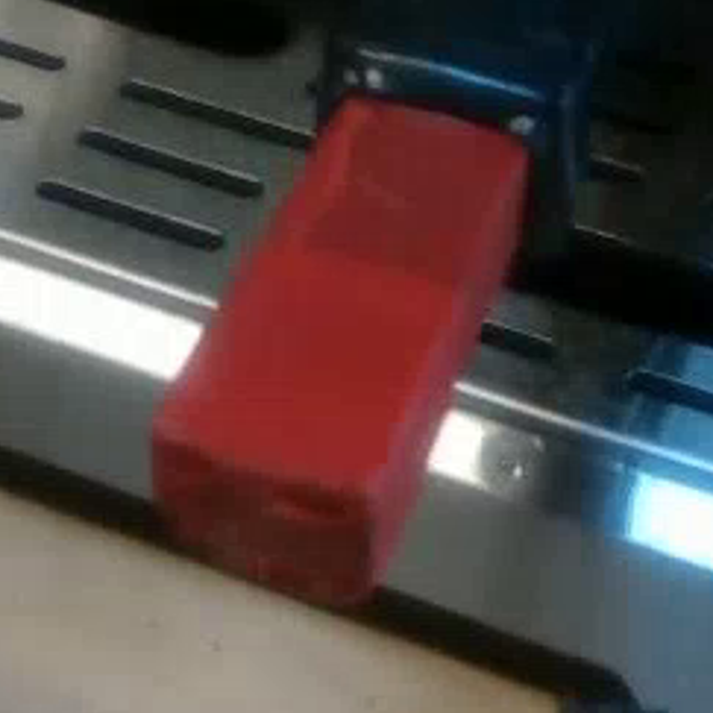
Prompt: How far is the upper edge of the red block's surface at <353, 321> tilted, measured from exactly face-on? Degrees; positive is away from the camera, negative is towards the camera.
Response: 45

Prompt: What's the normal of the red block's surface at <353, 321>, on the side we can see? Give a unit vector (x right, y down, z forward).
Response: (0.04, -0.70, -0.72)

